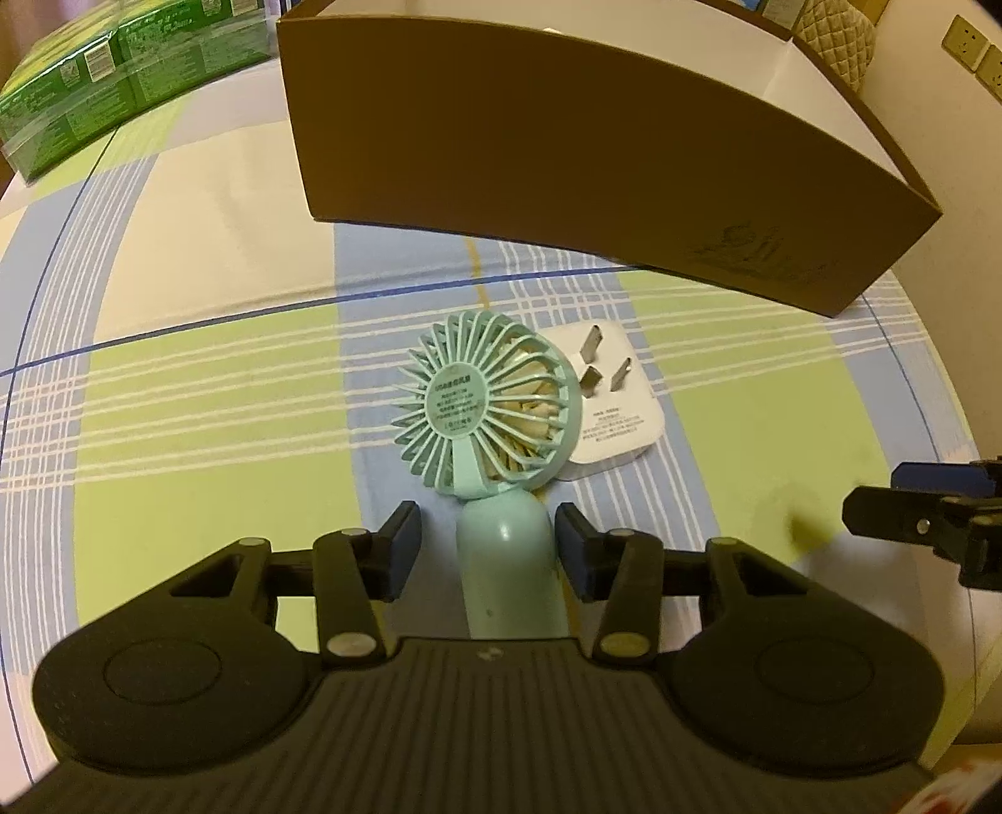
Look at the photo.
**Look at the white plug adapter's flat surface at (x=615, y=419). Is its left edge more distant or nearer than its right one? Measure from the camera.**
Nearer.

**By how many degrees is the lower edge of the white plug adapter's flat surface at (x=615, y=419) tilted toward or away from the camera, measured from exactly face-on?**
20° toward the camera.

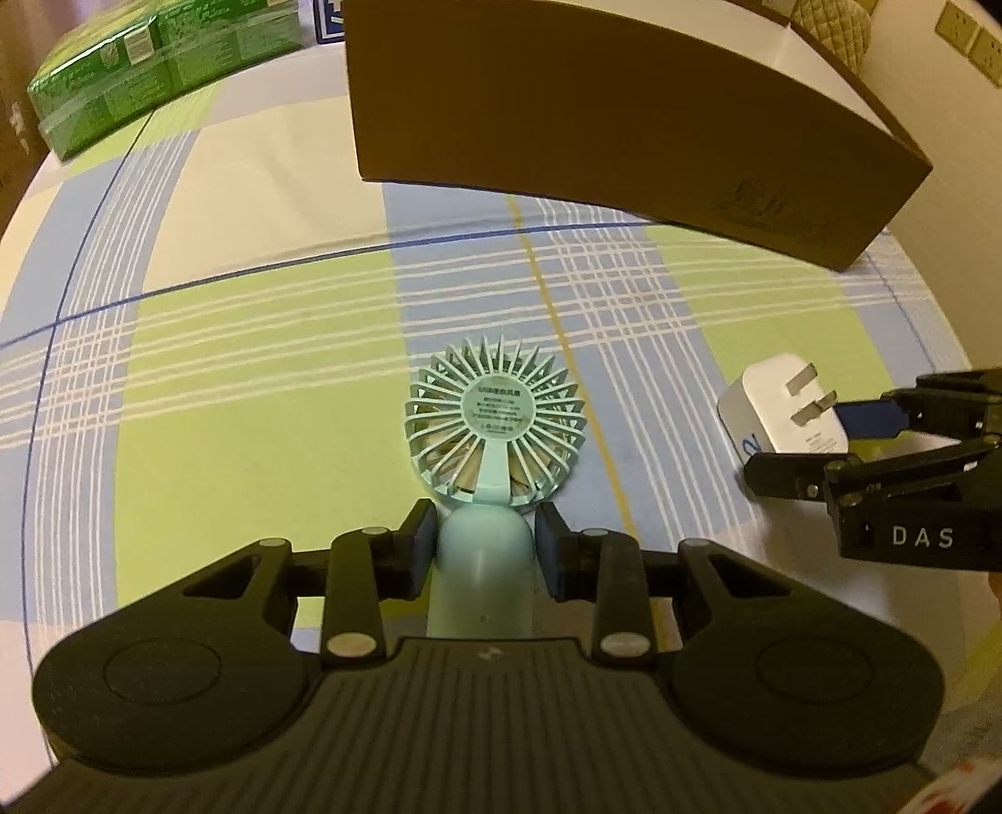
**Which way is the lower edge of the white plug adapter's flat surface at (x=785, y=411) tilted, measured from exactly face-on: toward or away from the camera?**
Toward the camera.

